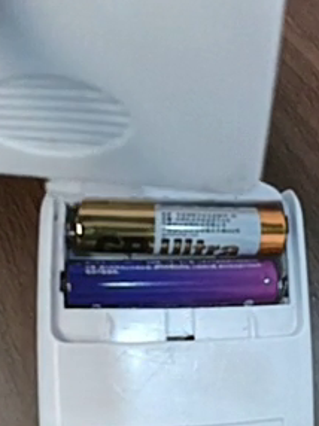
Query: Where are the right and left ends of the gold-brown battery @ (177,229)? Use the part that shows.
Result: (287,232) and (67,226)
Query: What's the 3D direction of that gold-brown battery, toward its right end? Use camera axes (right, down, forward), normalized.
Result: [0.99, 0.03, 0.12]
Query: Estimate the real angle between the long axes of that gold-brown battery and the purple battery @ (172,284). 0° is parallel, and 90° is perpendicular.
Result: 2 deg
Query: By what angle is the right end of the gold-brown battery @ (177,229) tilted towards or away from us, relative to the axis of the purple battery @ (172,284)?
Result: 1 deg towards us
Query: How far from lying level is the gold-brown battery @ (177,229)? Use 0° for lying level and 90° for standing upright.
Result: 3 deg
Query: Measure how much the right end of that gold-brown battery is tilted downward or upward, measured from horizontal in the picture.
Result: 2 deg downward
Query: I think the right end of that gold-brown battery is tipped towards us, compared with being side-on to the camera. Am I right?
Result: no
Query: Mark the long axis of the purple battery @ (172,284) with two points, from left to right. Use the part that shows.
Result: (64,286) and (280,280)
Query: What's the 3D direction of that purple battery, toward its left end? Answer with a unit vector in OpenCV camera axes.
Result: [-0.99, 0.00, -0.14]
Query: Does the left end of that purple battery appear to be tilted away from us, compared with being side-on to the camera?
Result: no
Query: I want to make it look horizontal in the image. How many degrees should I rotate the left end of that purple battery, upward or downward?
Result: turn it 2 deg upward
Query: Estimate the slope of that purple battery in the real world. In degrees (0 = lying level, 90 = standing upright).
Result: 4 deg
